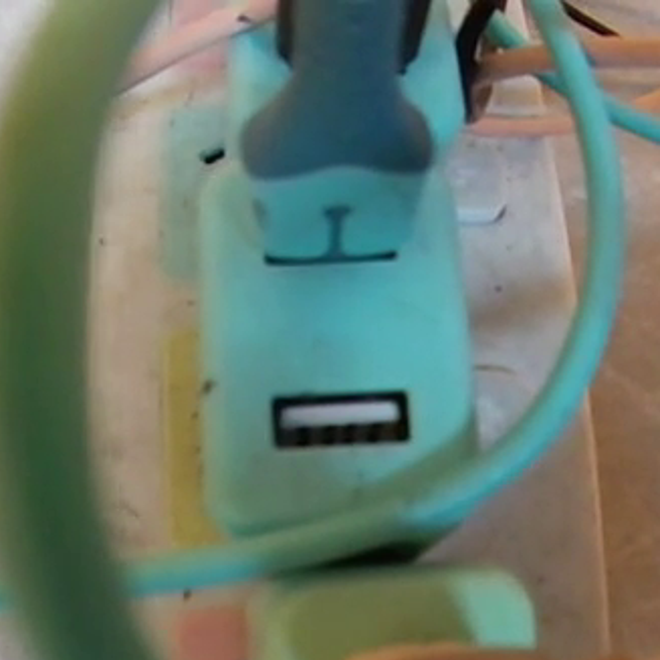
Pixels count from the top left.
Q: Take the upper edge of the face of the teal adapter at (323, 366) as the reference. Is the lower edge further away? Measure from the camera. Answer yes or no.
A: No
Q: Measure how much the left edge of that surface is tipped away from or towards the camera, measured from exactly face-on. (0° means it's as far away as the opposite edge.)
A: Towards by 1°
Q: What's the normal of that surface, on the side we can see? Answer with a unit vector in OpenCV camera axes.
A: (0.02, -0.29, -0.96)
